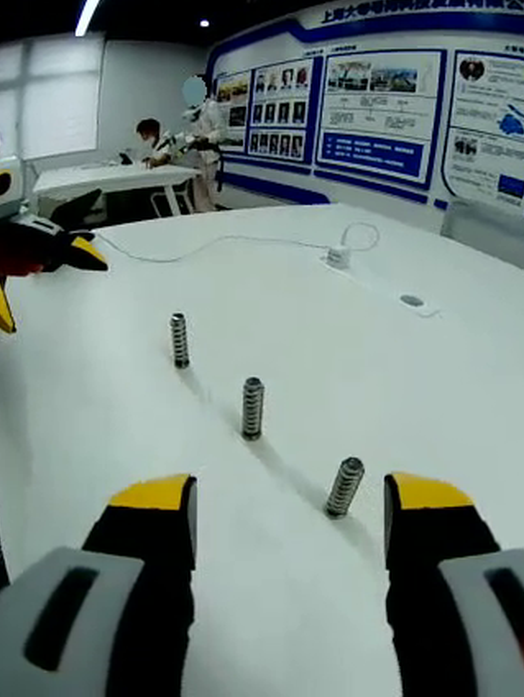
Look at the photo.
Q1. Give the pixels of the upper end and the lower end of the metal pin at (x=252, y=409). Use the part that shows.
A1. (x=254, y=377) and (x=250, y=440)

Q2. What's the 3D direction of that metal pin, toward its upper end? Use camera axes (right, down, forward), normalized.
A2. [0.08, -0.82, -0.57]

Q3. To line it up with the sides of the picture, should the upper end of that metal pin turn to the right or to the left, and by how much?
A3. Turn it 4° left.

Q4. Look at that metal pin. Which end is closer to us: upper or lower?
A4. Upper.

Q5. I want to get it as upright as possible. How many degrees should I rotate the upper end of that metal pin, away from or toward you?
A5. Turn it 1° away from me.

